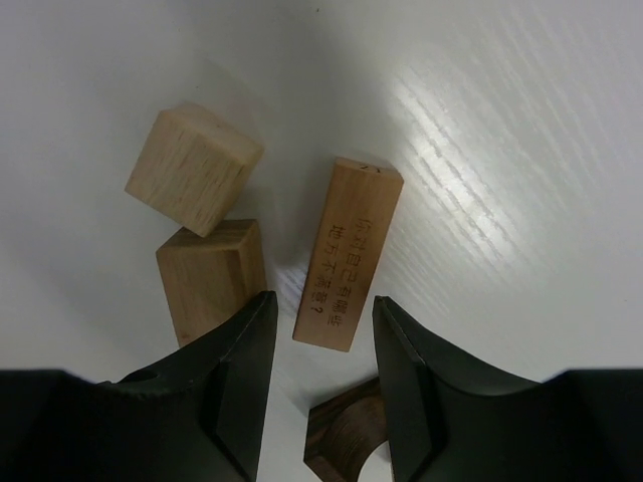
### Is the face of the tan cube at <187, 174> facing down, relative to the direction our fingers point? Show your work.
Normal (right, down, forward): (-0.03, 0.34, -0.94)
Fingers: (0.00, -0.75, 0.67)
Result: no

